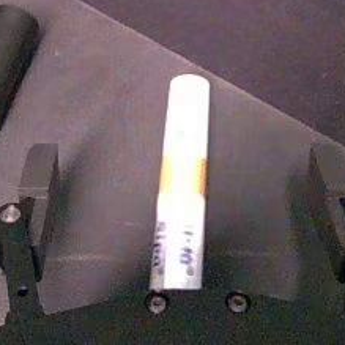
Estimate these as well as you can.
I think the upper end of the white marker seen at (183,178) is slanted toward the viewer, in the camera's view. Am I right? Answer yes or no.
No.
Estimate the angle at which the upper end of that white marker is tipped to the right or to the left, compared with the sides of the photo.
5° to the right.
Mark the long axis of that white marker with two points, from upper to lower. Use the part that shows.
(192,74) and (173,292)
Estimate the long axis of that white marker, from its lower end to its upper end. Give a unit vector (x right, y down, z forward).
(0.10, -0.89, 0.44)
